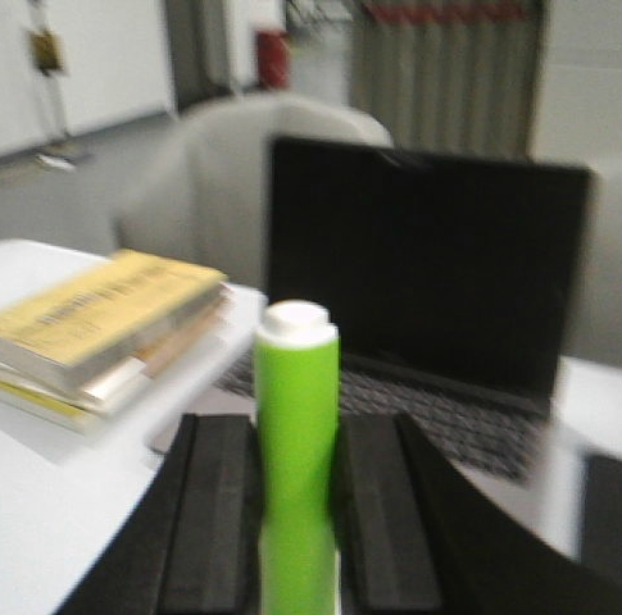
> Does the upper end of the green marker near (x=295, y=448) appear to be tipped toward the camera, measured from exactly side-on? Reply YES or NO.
YES
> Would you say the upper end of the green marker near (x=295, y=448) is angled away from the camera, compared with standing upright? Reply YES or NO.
YES
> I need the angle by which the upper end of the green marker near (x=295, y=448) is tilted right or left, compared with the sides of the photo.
Left by 1°
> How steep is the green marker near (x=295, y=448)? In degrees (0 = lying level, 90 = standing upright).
80°
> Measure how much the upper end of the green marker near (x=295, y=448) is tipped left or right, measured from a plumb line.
Left by 1°
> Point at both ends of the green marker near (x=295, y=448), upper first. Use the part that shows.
(x=292, y=301) and (x=299, y=614)
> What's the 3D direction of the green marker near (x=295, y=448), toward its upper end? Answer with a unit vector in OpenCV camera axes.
x=-0.01, y=-0.95, z=-0.32
